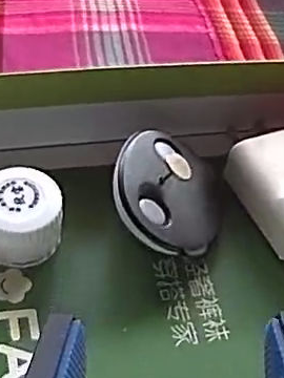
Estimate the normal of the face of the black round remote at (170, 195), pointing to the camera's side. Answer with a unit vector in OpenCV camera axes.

[0.53, -0.46, -0.71]

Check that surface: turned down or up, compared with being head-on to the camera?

Up.

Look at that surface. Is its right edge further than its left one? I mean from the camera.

Yep.

